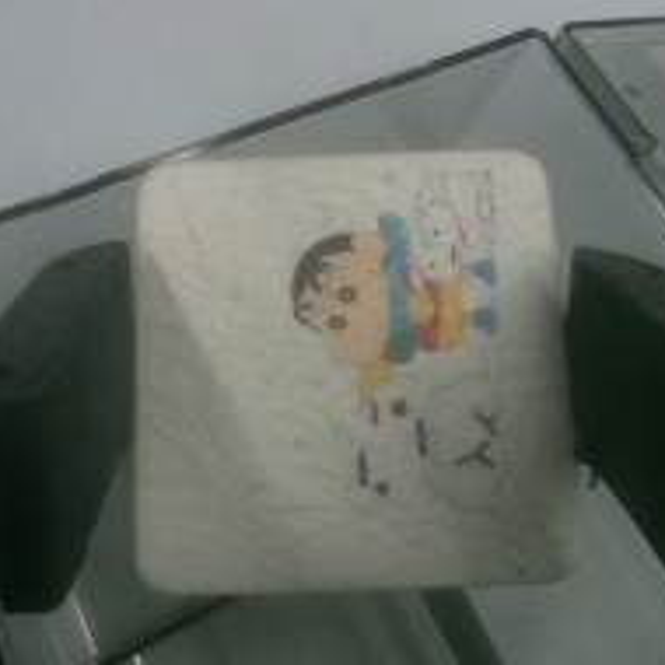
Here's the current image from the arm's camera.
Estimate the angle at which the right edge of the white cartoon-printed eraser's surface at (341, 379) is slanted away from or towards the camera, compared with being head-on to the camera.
4 degrees away
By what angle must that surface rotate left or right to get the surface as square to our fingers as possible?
turn it 1 degree right
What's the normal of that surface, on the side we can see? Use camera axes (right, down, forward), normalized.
(0.06, -0.04, -1.00)
